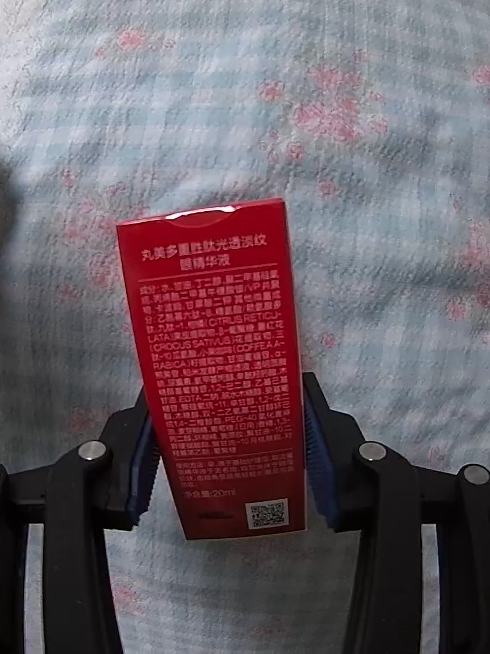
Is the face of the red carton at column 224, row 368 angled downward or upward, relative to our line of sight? down
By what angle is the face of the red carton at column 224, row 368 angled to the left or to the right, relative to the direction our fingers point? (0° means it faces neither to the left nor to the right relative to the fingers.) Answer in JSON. {"direction": "right", "degrees": 1}
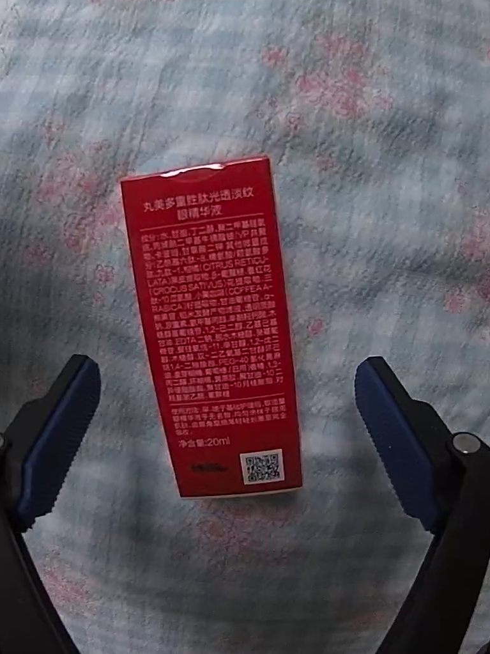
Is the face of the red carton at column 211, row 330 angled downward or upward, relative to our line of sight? down
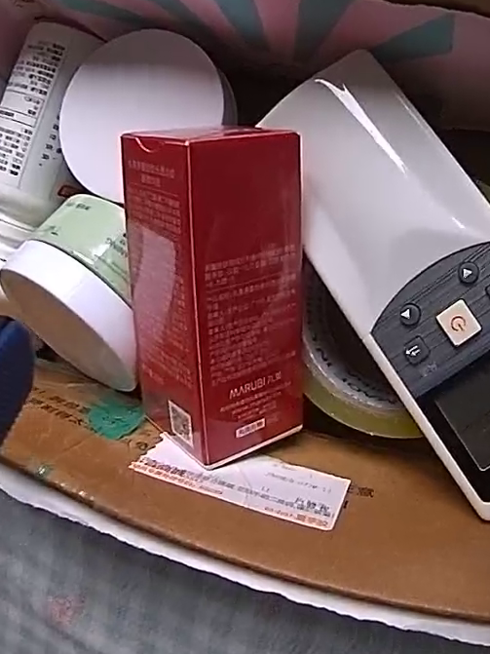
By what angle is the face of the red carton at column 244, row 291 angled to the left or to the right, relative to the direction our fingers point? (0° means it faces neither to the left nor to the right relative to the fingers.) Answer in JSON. {"direction": "right", "degrees": 34}
